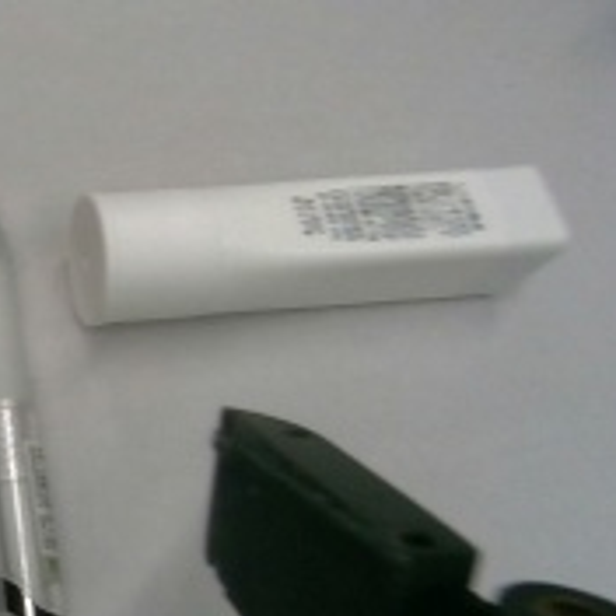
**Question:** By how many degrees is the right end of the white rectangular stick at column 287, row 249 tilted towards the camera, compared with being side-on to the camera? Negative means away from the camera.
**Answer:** -34

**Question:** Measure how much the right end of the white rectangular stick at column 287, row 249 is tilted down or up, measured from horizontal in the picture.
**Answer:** Up by 4°.

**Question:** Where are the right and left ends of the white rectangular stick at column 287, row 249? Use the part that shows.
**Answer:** column 569, row 227 and column 68, row 265

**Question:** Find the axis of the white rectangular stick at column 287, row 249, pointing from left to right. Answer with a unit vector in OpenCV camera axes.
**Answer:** (0.84, -0.05, 0.55)

